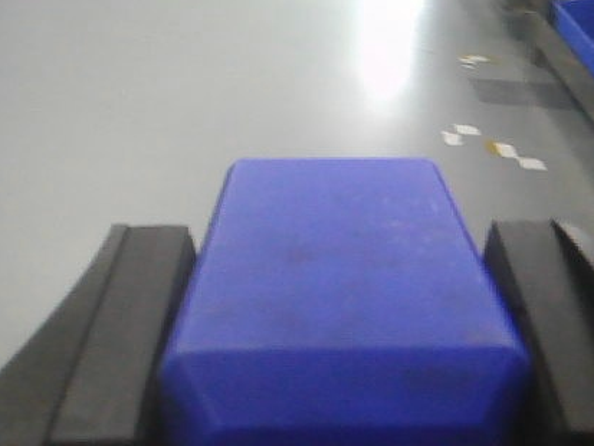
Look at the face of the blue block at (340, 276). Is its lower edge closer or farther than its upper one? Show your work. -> Normal (right, down, forward): x=-0.02, y=-0.83, z=-0.55
Result: closer
